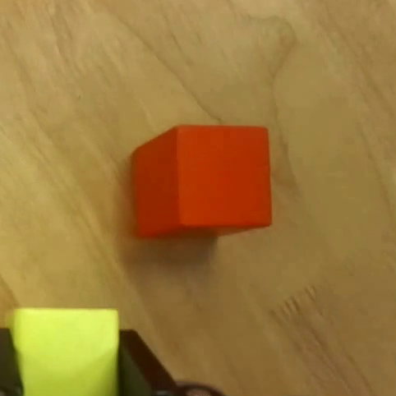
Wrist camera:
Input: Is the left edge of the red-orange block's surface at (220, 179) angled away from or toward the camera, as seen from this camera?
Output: toward
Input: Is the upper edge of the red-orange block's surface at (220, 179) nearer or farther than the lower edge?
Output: farther
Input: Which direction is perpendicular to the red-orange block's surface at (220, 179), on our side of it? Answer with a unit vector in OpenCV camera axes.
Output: [0.53, -0.18, -0.83]
